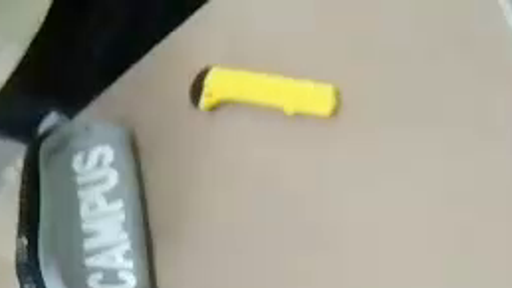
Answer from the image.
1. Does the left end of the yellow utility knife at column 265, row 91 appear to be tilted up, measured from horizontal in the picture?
Yes
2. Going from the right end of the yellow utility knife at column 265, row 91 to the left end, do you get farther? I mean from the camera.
Yes
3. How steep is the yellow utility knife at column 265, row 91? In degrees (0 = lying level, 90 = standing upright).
4 deg
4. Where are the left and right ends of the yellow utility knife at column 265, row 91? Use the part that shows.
column 191, row 81 and column 338, row 103
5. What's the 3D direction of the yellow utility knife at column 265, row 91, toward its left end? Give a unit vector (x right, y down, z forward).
(-0.69, -0.14, 0.71)
